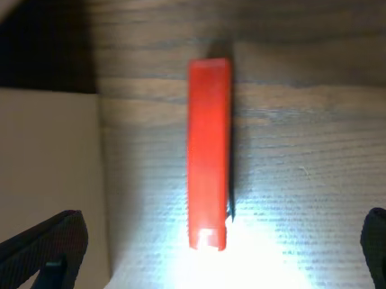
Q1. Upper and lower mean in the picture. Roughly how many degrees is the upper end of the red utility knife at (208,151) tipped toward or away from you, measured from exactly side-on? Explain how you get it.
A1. Ends: upper (212,58); lower (205,249)
Axis, lower to upper (right, down, forward): [0.04, -1.00, -0.04]
Result: 4 deg toward me

